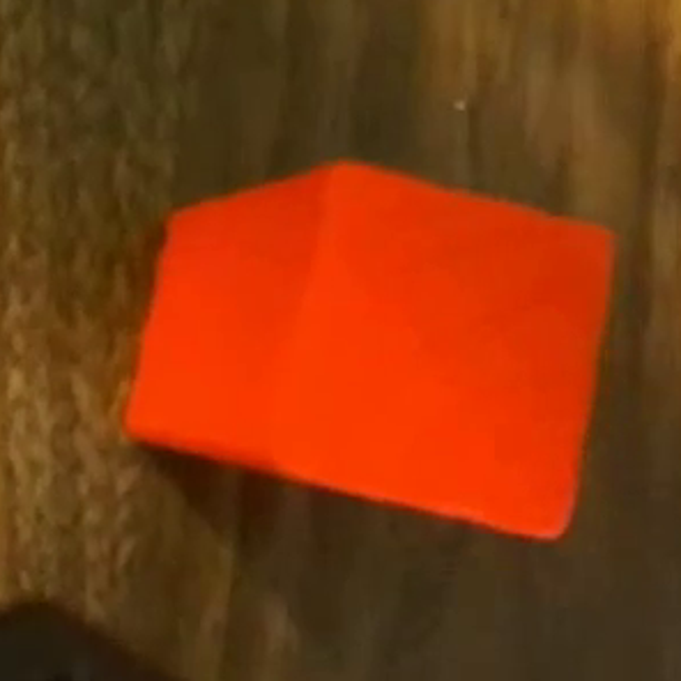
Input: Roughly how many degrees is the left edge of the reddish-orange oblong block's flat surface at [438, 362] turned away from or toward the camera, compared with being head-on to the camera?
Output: 22° toward the camera
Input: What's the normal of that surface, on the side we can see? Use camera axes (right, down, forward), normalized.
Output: x=0.32, y=0.00, z=-0.95
